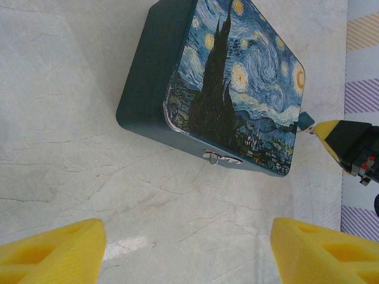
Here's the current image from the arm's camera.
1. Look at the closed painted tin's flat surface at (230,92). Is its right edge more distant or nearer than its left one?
more distant
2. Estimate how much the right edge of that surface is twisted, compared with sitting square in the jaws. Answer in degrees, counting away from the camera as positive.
41
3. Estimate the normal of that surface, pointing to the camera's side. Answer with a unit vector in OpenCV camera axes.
(0.66, 0.03, -0.75)
